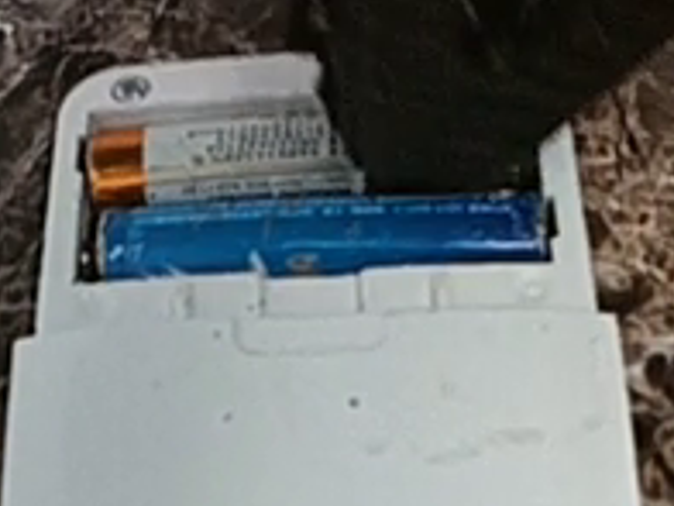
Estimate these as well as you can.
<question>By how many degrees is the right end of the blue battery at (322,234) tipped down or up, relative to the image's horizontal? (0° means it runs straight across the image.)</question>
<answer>2° up</answer>
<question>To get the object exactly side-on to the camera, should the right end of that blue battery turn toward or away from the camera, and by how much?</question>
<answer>turn it 4° away from the camera</answer>
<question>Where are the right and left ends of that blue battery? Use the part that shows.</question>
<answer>(548,234) and (97,246)</answer>
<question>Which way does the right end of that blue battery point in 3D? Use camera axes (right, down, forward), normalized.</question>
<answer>[1.00, -0.02, -0.06]</answer>
